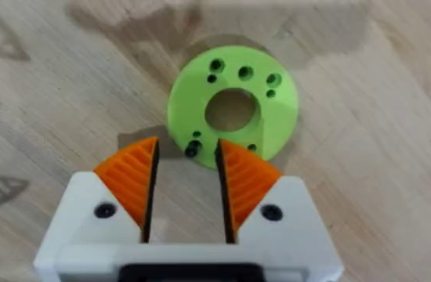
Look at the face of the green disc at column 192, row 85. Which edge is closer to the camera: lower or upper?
the upper edge
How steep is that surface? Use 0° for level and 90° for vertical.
2°
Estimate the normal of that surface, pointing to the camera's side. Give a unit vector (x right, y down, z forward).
x=0.16, y=0.37, z=-0.91
